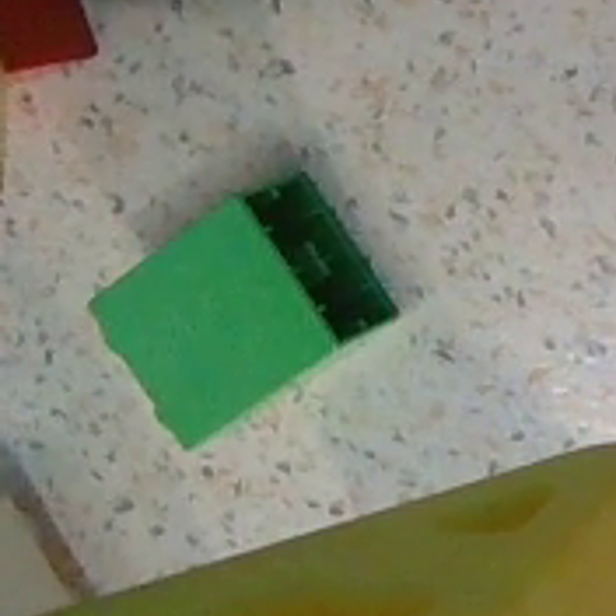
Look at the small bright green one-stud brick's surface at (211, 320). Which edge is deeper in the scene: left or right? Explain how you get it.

Normal (right, down, forward): (-0.64, 0.29, -0.72)
Result: the left edge

